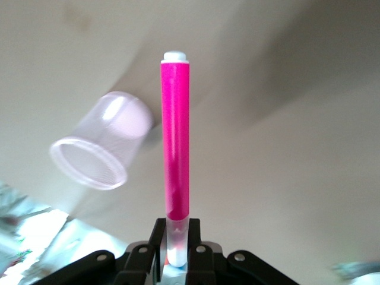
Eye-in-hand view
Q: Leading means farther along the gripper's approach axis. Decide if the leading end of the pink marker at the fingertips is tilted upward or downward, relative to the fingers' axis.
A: down
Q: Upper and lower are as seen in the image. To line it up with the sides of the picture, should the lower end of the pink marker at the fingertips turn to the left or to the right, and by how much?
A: turn it left by 1°
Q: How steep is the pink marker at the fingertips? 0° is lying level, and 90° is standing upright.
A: 21°
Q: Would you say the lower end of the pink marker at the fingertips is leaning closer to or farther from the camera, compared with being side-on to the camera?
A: farther
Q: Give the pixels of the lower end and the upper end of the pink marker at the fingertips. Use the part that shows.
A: (178, 266) and (175, 51)
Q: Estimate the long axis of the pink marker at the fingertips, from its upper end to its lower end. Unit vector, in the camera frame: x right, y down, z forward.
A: (-0.01, 0.91, 0.41)
